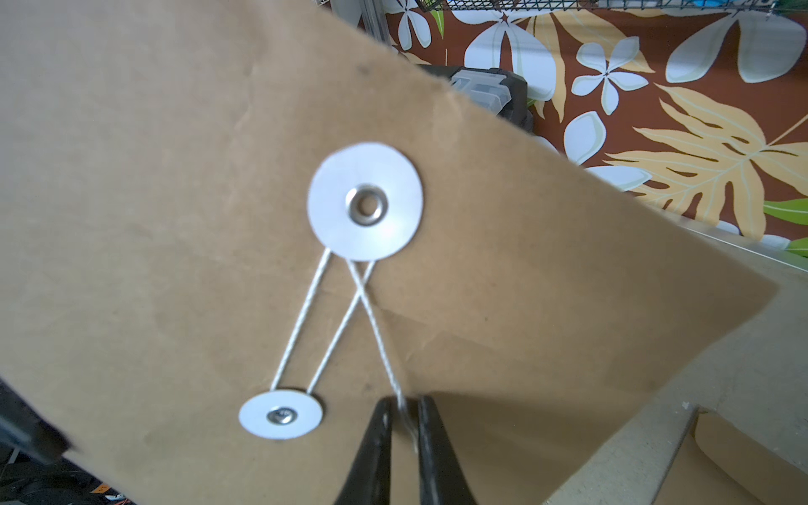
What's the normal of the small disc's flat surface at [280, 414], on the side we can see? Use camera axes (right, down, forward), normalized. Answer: x=0.01, y=0.39, z=-0.92
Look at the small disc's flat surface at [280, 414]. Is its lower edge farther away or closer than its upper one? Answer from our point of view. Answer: farther away
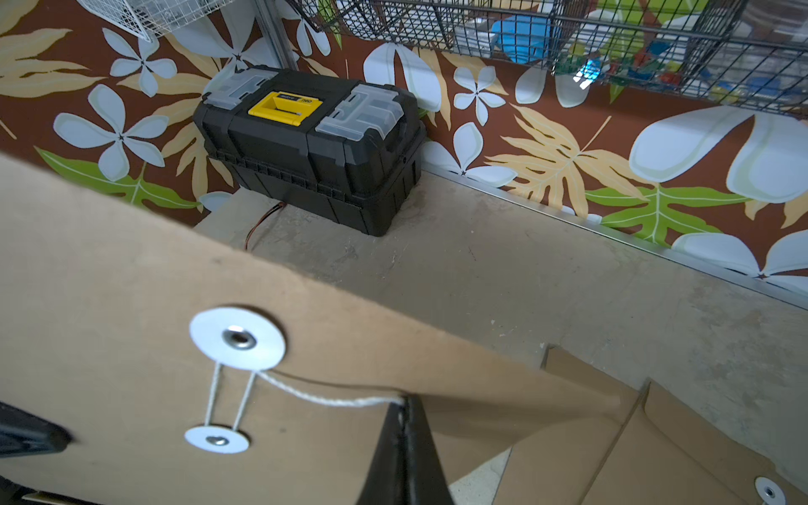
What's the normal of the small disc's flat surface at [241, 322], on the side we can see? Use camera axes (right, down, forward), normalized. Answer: x=0.02, y=0.58, z=-0.81
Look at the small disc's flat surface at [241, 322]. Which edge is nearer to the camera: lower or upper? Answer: upper
